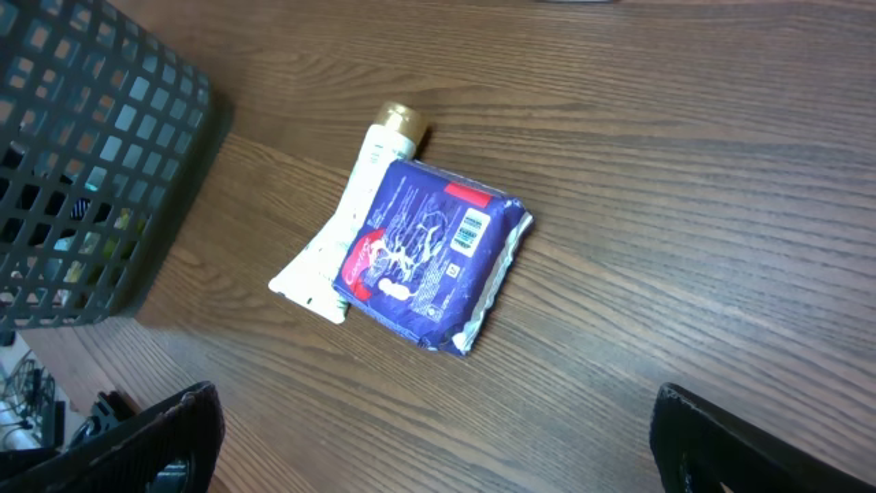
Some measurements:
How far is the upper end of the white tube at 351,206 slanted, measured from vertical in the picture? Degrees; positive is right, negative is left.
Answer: 28
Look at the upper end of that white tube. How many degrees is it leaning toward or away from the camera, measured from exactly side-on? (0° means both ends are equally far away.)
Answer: Toward by 6 degrees
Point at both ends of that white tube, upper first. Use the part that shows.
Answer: 405,107 and 298,306
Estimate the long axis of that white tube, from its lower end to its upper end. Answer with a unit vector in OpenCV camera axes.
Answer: x=0.49, y=-0.87, z=-0.08
